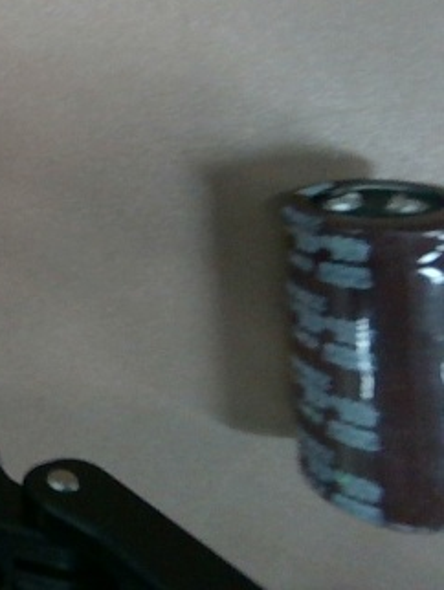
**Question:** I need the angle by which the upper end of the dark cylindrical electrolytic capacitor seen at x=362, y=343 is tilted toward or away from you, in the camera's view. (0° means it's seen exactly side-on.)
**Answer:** toward me by 27°

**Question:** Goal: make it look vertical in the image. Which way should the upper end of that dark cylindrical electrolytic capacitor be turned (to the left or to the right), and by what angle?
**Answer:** turn it to the right by 1°

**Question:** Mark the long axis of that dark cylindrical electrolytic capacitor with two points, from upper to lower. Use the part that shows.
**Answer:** x=360, y=180 and x=366, y=520

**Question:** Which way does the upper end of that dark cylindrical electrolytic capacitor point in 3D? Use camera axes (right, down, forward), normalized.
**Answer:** (-0.01, -0.92, -0.40)

